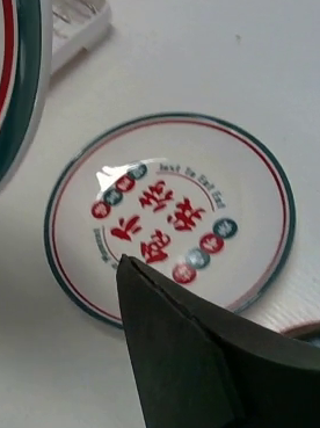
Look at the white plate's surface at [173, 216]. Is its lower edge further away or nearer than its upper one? Nearer.
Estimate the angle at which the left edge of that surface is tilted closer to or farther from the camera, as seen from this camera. 8° farther from the camera.
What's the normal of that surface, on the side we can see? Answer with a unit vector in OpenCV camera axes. [-0.15, -0.41, -0.90]
